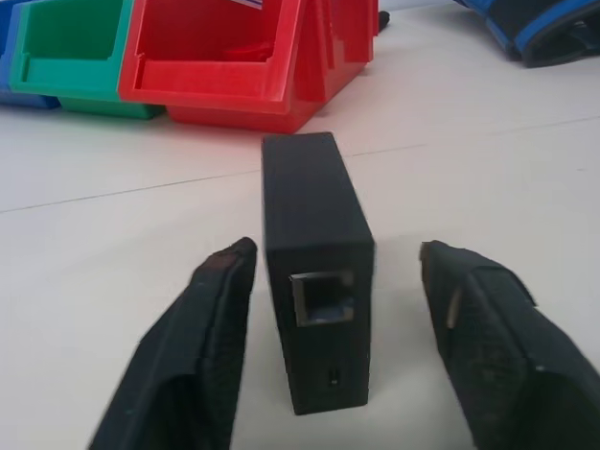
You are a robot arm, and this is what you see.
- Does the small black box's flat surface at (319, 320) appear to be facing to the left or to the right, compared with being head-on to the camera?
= right
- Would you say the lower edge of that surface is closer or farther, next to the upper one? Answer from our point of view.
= farther
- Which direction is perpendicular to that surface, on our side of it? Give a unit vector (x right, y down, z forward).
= (0.09, 0.46, -0.89)
